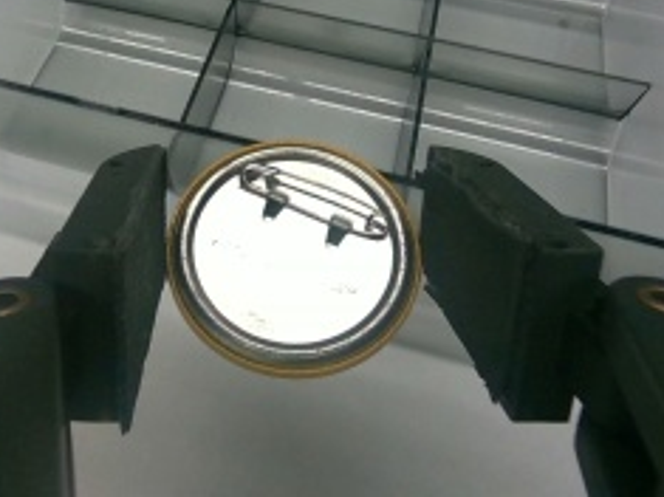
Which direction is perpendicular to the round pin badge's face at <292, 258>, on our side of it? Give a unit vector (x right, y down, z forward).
[0.08, -0.20, -0.98]
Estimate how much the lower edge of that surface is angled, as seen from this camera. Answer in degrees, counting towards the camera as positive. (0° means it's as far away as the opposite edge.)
10
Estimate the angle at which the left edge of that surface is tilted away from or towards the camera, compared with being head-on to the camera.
1° towards
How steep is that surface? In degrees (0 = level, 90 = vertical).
12°
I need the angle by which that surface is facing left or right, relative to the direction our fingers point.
5° left
